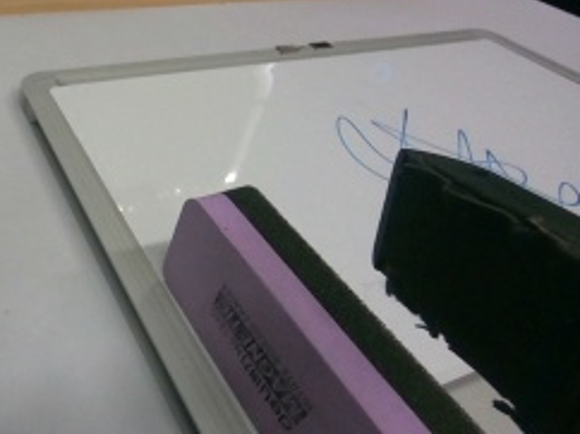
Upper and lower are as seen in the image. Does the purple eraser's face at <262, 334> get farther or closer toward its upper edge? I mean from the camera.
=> closer
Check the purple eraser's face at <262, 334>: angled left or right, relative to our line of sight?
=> left
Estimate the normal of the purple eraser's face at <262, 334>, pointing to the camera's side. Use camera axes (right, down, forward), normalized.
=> (-0.70, 0.20, -0.68)
